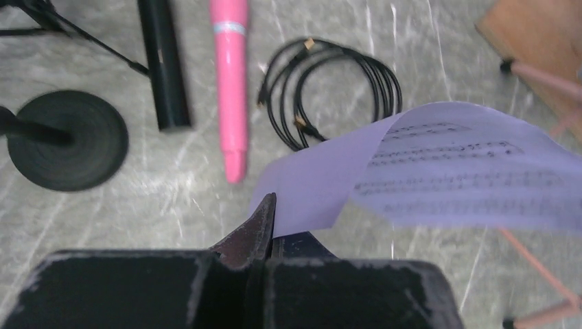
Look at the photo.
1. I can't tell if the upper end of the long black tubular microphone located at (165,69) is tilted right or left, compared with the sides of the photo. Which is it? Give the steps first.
Ends: upper (152,0); lower (176,130)
Result: left
